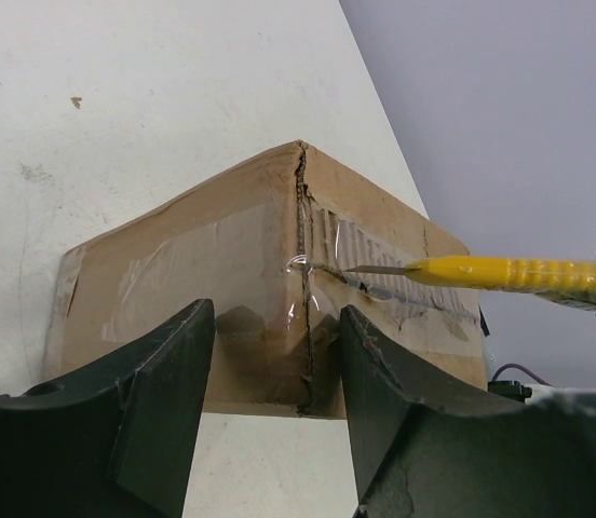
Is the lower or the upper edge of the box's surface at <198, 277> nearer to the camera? lower
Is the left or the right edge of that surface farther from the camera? left
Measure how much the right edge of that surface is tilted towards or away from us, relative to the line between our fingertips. towards by 43°
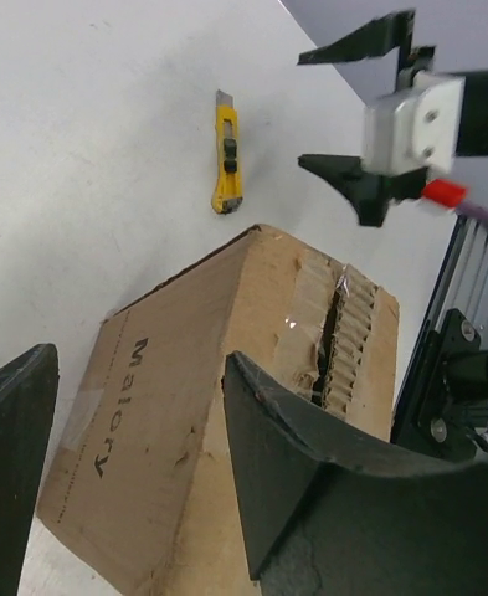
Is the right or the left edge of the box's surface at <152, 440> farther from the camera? left
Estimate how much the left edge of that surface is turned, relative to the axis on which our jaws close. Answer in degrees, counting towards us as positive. -60
